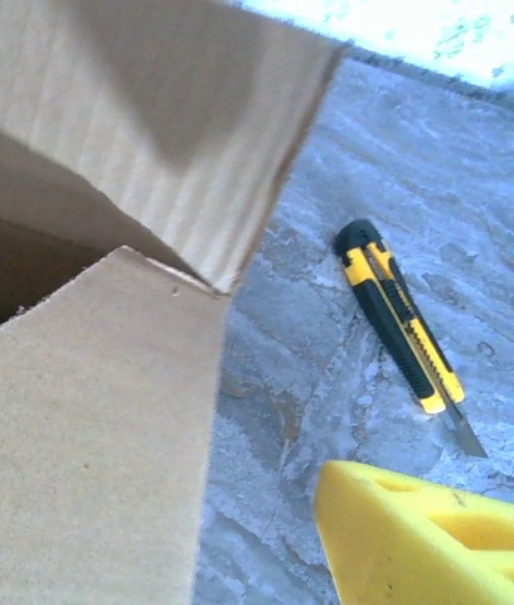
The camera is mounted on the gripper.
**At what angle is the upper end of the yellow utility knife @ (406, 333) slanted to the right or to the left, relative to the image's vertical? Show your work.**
Ends: upper (346, 224); lower (475, 458)
Result: 29° left

